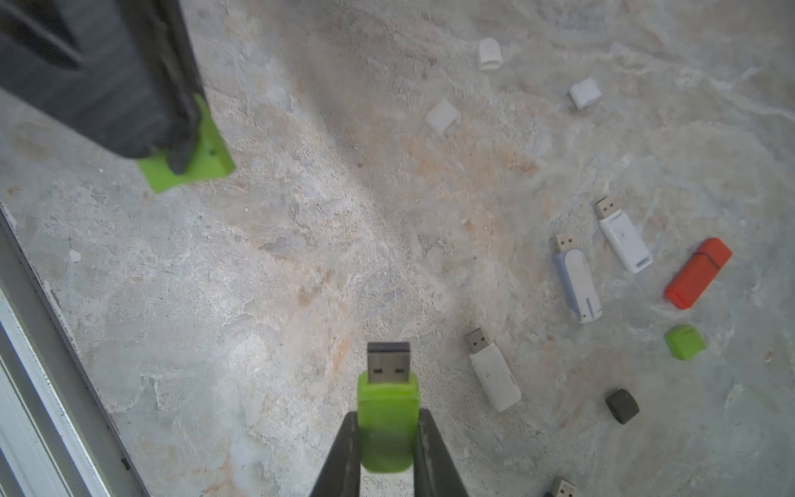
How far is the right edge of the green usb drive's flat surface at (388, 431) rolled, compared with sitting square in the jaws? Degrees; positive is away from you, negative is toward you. 1
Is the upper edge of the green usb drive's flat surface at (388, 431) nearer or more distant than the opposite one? Nearer
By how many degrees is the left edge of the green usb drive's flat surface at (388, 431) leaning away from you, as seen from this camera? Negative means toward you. -2
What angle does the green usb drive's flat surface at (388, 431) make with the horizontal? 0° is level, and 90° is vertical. 22°
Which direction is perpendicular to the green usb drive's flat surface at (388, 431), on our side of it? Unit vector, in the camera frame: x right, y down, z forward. (0.05, 0.21, -0.98)
